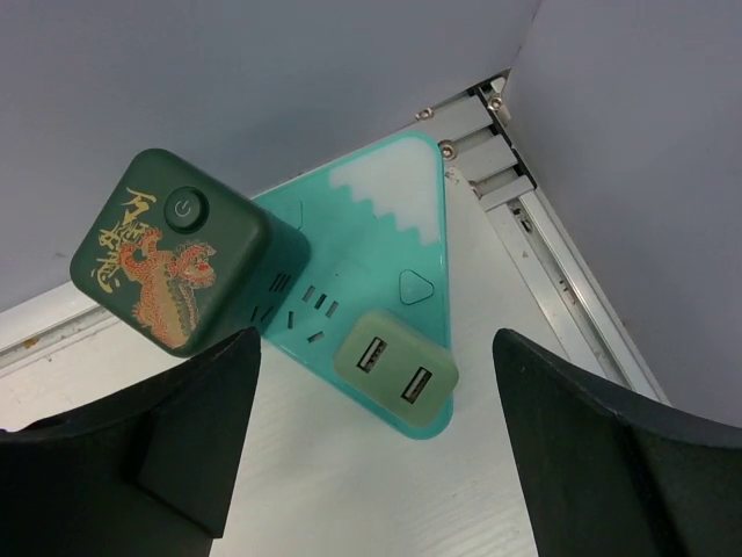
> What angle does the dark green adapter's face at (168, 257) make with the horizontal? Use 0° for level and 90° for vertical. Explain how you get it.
Normal (right, down, forward): [-0.06, -0.10, -0.99]
Up: [0.00, -0.25, -0.97]
Result: 10°.
